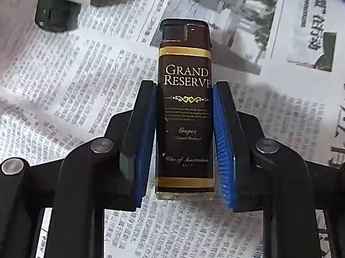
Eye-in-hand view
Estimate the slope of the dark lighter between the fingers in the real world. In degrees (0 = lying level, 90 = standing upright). 3 deg
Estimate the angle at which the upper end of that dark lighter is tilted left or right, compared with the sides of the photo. 0 deg
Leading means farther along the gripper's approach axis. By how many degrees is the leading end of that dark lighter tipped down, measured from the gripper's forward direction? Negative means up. -44
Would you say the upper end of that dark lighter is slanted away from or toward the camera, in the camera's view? away
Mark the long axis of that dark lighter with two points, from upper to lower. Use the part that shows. 184,18 and 185,200
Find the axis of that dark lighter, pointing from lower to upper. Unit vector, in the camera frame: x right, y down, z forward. (0.01, -0.99, 0.16)
